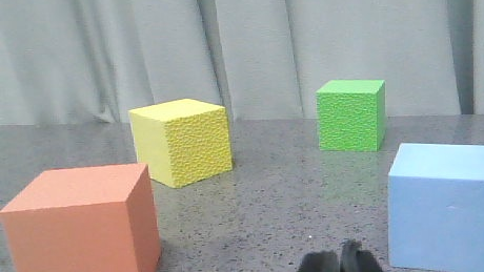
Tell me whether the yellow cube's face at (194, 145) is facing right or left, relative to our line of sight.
Right
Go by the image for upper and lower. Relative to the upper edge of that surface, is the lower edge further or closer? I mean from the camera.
Further
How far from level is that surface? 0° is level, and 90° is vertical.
89°
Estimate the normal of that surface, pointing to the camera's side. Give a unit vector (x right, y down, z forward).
x=0.59, y=0.18, z=-0.79
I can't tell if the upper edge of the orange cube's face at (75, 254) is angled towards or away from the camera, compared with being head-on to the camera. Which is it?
Towards the camera
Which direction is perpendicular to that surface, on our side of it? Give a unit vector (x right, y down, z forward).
x=0.02, y=0.29, z=-0.96
